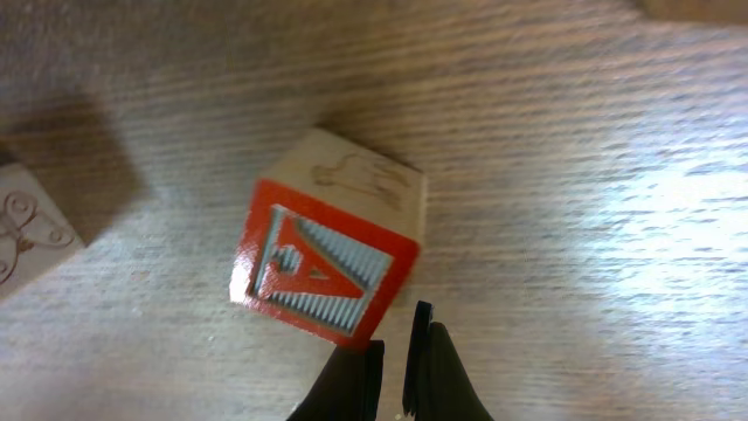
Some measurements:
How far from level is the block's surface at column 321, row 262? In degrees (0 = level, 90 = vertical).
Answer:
10°
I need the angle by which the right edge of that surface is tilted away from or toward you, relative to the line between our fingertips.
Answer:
8° toward
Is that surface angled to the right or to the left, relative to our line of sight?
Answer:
left
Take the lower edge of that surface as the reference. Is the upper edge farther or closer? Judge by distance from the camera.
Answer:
closer
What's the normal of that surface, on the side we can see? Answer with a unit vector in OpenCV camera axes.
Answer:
[-0.15, 0.30, -0.94]
